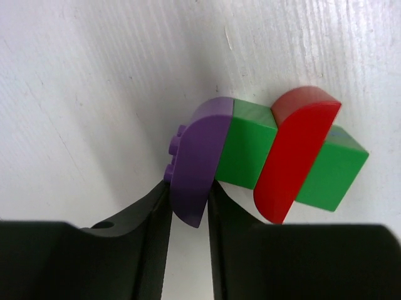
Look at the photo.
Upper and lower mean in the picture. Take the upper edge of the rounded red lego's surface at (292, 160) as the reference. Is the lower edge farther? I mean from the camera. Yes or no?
yes
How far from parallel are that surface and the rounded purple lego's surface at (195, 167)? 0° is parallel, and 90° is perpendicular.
4°
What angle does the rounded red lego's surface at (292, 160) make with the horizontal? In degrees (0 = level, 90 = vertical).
1°
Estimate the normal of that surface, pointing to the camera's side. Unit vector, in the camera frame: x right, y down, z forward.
x=-0.15, y=0.44, z=-0.89
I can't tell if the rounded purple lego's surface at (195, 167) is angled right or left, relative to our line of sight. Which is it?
left
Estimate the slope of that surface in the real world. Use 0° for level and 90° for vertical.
5°
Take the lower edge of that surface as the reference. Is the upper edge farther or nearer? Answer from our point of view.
nearer
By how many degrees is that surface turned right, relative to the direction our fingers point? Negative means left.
-6
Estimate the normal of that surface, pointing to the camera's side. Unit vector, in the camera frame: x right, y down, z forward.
x=-0.11, y=0.48, z=-0.87
